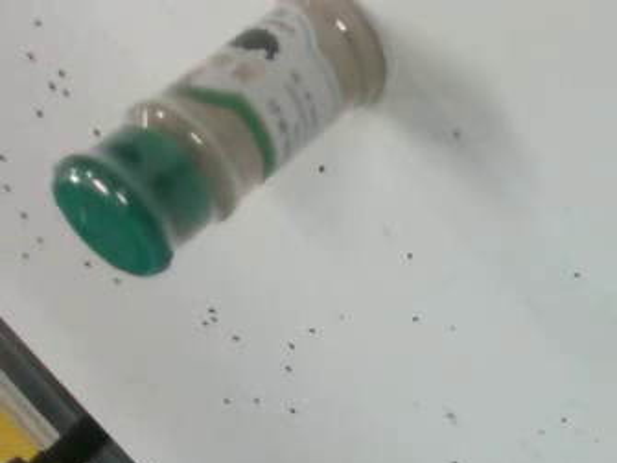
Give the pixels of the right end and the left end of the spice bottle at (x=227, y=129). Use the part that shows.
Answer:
(x=364, y=18) and (x=86, y=242)
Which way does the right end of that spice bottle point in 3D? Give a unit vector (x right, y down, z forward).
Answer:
(0.62, -0.59, 0.52)
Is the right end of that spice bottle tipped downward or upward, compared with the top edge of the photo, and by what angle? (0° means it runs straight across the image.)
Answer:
Upward by 39°.
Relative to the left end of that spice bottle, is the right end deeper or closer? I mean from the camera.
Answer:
Deeper.
